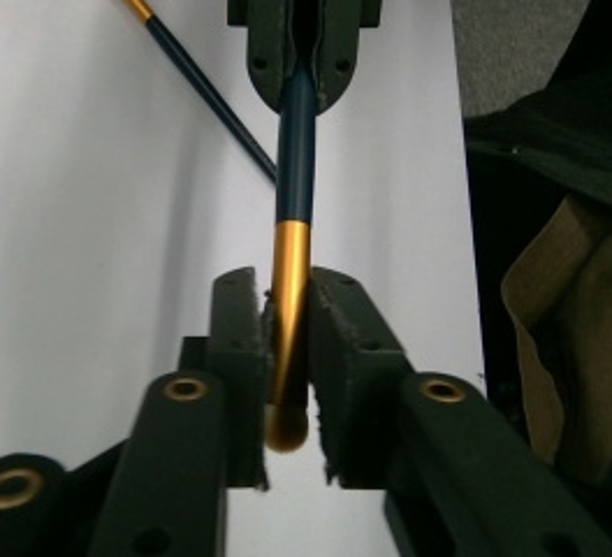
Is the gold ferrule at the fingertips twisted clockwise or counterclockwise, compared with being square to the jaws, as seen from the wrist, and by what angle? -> 3° clockwise
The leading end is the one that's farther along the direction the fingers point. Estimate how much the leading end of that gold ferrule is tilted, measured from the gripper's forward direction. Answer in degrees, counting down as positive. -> -70
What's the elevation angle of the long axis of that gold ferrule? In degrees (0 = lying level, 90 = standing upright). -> 13°
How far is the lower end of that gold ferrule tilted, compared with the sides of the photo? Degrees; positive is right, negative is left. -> -2
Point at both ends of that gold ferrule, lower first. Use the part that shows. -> (287, 406) and (295, 221)
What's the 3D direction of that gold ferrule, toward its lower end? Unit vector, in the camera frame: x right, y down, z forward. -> [-0.04, 1.00, -0.06]
